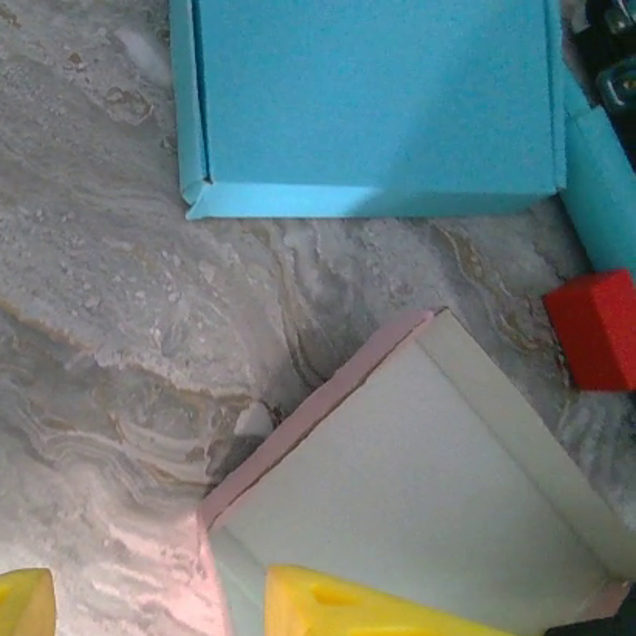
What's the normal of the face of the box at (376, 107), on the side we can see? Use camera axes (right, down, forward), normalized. x=0.53, y=-0.09, z=-0.85
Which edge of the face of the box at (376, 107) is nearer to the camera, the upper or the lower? the lower edge
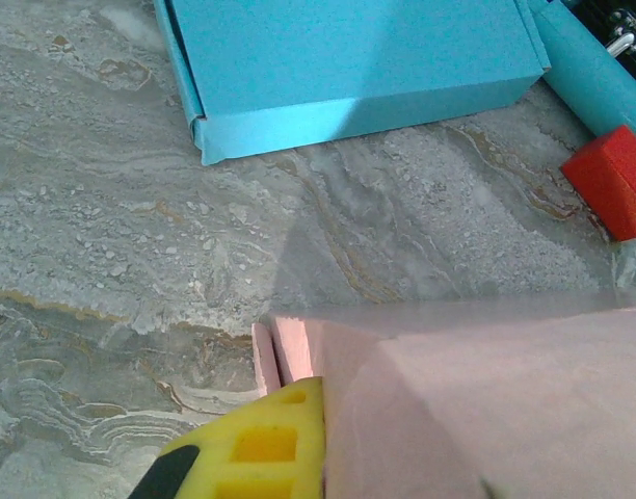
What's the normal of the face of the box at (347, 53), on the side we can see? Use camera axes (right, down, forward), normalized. x=0.29, y=-0.21, z=-0.93
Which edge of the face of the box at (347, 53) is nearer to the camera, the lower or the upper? the lower edge
